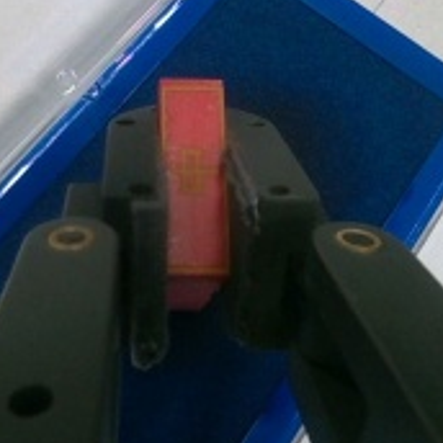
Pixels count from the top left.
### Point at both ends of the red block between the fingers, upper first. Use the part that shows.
(192, 79) and (206, 310)

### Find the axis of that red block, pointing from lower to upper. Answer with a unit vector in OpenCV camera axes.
(-0.06, -0.97, 0.23)

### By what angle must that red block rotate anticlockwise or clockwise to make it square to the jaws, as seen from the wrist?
Turn it 2° clockwise.

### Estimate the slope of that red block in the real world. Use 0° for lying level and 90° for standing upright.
2°.

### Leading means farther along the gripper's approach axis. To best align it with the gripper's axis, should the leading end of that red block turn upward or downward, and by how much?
Turn it 57° down.

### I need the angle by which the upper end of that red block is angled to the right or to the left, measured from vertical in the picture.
3° left.

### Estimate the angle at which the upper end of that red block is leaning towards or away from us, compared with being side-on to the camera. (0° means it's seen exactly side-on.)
17° away.

